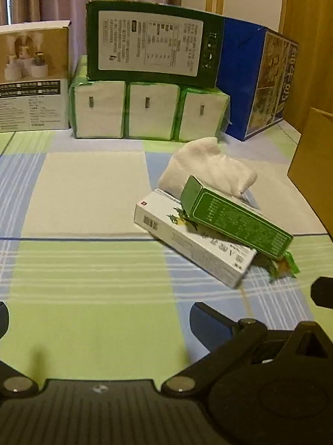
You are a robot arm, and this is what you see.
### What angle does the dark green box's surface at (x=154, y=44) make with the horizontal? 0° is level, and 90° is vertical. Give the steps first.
Normal (right, down, forward): x=0.20, y=0.69, z=-0.70
Up: x=0.19, y=-0.71, z=-0.67
Result: 89 degrees.

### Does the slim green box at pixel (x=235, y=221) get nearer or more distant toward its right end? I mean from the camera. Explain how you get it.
Ends: right (x=287, y=249); left (x=180, y=194)
Axis, left to right (right, down, forward): x=0.89, y=0.39, z=0.23
Result: More distant.

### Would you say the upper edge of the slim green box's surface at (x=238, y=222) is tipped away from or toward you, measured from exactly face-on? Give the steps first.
Normal (right, down, forward): x=0.10, y=0.34, z=-0.94
Result: Toward me.

